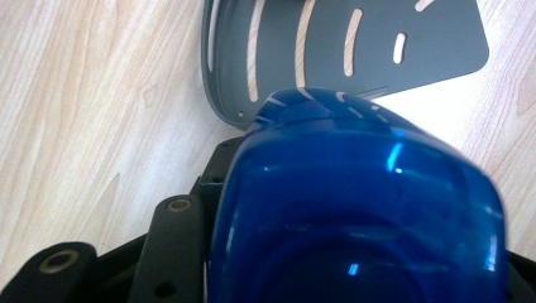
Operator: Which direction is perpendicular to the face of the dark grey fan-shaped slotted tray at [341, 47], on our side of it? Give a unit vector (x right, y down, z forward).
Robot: (-0.06, 0.01, -1.00)
